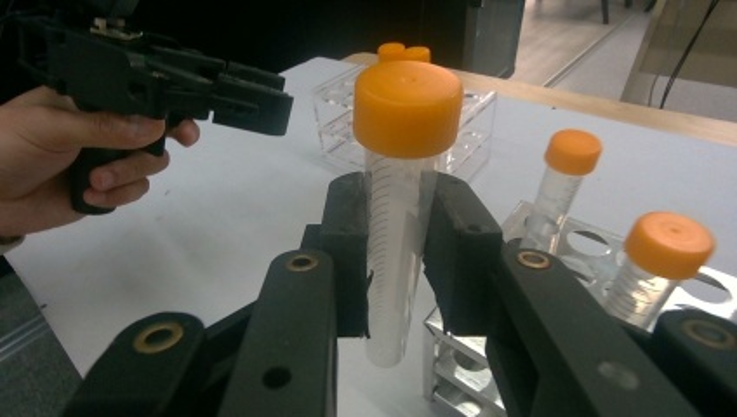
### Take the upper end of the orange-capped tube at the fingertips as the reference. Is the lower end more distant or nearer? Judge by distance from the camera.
more distant

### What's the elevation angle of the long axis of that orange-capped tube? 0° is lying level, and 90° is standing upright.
84°

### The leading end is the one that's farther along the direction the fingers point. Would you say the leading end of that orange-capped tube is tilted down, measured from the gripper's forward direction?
yes

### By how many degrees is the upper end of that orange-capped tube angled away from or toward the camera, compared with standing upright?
toward the camera by 4°

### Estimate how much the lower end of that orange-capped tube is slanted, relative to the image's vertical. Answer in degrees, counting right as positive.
-4

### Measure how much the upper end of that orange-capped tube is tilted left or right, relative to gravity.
right by 4°

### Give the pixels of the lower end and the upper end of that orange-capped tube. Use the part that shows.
<385, 366> and <408, 61>

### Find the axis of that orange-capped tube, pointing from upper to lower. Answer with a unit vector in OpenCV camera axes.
(0.00, 0.71, 0.70)

